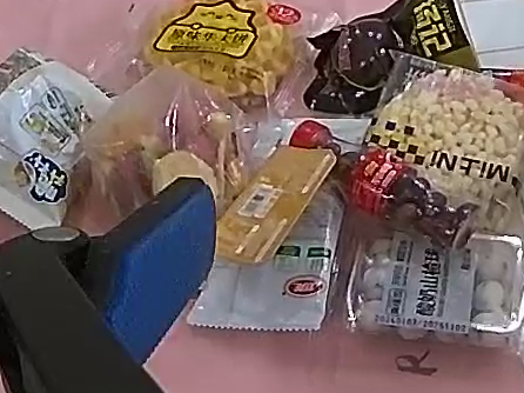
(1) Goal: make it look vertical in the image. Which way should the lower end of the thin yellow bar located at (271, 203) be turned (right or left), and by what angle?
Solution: turn it 39 degrees right
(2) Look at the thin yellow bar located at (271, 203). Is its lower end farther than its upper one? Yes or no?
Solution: no
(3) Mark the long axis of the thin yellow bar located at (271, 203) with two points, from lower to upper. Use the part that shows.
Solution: (221, 263) and (321, 143)
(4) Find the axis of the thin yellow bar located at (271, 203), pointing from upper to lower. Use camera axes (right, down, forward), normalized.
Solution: [-0.60, 0.72, -0.35]
